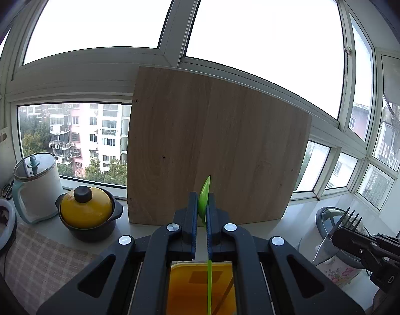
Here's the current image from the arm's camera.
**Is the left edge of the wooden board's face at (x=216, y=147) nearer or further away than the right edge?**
Nearer.

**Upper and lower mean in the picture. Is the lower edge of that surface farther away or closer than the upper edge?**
Farther away.

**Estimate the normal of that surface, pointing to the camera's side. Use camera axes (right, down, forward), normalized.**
[0.22, 0.28, -0.94]

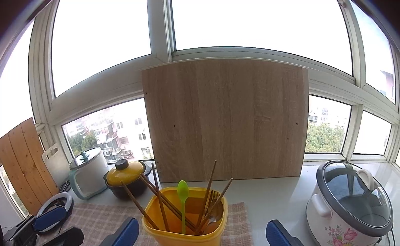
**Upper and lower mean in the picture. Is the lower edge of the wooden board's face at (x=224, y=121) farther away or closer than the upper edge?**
Farther away.

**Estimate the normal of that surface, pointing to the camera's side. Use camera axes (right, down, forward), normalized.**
[-0.06, 0.16, -0.99]

